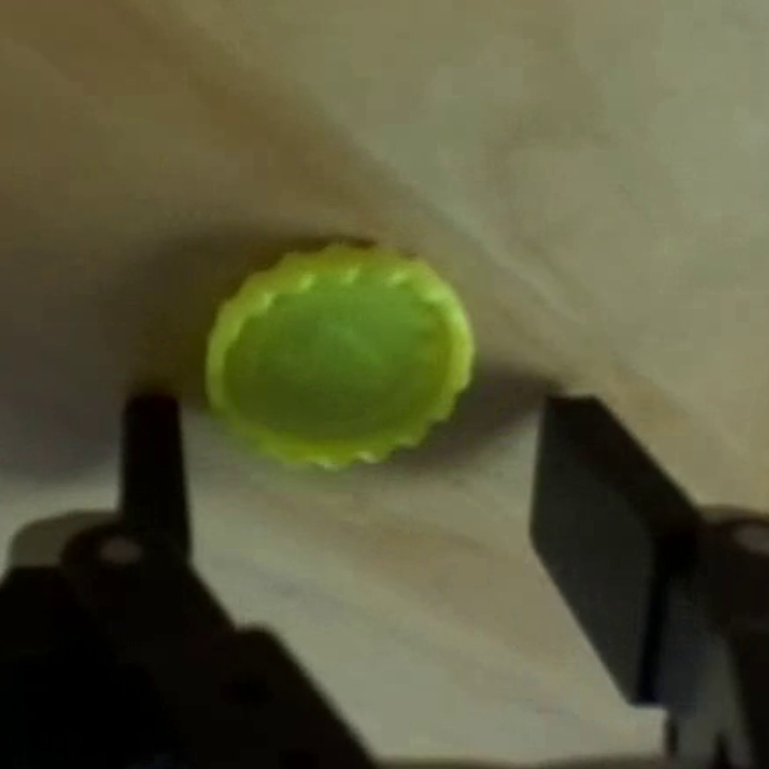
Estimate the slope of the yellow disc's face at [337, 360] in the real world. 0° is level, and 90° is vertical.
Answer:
5 degrees
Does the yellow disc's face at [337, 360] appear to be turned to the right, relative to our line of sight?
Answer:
yep
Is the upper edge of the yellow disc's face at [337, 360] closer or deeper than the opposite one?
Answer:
closer
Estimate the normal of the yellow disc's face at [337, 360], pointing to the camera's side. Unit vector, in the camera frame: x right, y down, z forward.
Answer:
x=0.15, y=0.61, z=-0.78
